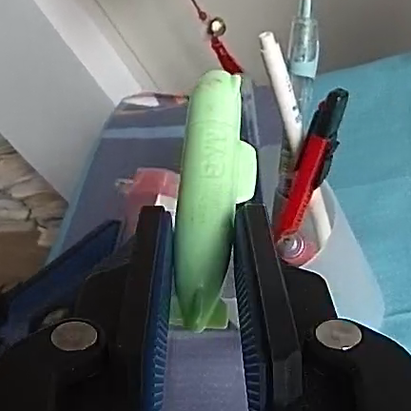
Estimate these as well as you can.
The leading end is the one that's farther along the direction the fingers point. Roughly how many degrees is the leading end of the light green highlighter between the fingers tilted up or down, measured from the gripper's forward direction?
48 degrees up
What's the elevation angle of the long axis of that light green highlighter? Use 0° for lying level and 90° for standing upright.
18 degrees
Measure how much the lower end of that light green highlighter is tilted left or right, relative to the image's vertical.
6 degrees left
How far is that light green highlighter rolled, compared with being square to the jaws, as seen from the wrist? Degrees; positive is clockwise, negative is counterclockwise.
8
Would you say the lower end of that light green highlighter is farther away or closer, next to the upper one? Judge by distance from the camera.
Closer
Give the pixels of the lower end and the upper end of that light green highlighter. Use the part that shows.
(x=195, y=330) and (x=224, y=71)
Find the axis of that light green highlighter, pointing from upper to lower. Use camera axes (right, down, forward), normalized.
x=-0.11, y=0.97, z=-0.23
